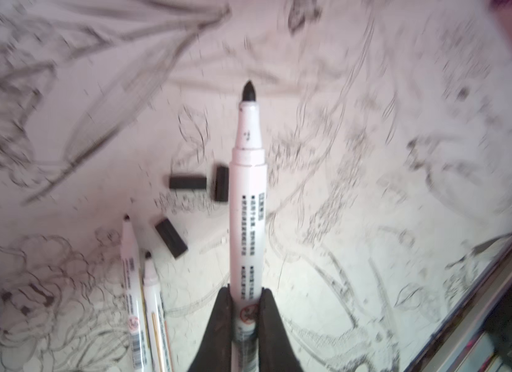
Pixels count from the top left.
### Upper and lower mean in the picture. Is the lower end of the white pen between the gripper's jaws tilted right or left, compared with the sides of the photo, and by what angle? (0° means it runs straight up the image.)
Left by 1 degree.

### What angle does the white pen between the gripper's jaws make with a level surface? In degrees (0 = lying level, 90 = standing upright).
21 degrees.

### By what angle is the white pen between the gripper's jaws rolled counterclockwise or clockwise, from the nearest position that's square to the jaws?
Clockwise by 1 degree.

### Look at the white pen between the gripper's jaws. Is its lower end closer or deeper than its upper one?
Deeper.

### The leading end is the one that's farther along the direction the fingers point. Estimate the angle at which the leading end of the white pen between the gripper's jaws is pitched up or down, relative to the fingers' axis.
Up by 75 degrees.

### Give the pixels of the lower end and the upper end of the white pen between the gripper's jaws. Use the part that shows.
(244, 371) and (249, 81)

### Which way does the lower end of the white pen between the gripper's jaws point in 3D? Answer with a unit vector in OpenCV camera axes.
[-0.03, 0.97, 0.22]

